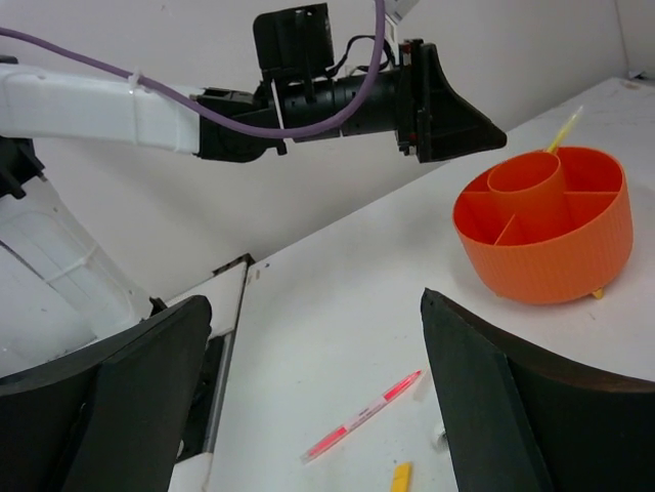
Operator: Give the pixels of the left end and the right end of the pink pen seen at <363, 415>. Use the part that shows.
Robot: <302, 461> and <421, 371>
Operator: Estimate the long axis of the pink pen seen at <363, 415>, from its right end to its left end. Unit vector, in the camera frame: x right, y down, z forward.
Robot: [-0.81, 0.59, -0.06]
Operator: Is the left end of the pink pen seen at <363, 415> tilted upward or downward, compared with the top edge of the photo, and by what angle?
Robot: 37° downward
